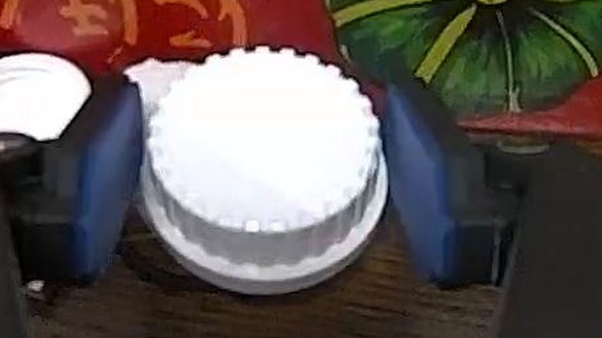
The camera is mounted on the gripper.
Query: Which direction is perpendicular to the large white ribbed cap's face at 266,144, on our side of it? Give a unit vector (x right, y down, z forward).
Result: x=-0.01, y=-0.62, z=-0.79
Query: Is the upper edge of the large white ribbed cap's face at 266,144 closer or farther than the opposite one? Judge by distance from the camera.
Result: farther
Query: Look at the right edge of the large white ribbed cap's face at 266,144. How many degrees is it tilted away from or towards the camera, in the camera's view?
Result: towards by 3°
